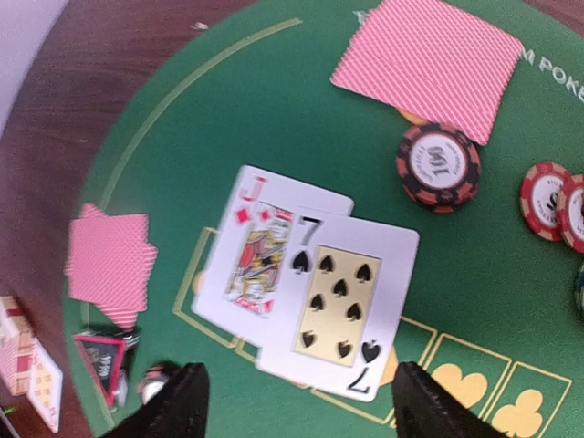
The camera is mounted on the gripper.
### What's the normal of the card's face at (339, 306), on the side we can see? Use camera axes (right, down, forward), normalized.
x=-0.28, y=-0.14, z=-0.95

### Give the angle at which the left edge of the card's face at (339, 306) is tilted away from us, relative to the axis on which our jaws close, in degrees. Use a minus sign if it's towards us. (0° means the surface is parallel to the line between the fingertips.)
15

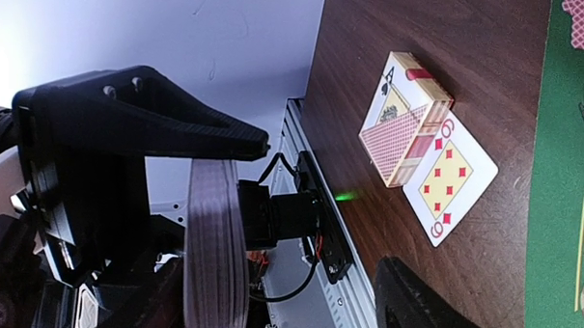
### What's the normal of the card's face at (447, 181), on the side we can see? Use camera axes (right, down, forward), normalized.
x=-0.96, y=0.06, z=-0.29

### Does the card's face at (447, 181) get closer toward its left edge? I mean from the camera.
No

